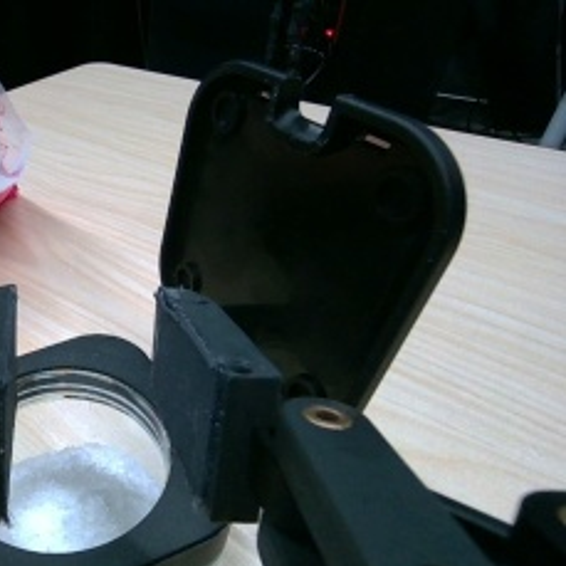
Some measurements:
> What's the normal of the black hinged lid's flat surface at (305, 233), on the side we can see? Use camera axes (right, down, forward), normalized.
(-0.75, 0.18, -0.64)
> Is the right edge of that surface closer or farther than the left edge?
Closer.
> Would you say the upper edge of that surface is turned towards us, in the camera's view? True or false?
True.
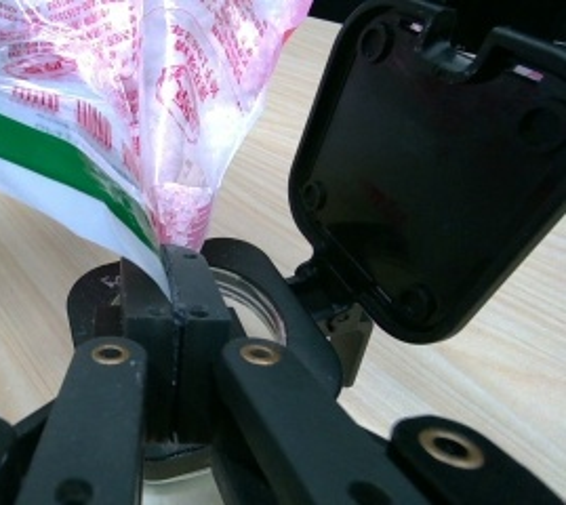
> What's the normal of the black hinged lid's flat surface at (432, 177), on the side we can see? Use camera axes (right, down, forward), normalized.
(-0.86, 0.13, -0.50)
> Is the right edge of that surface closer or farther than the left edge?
Closer.
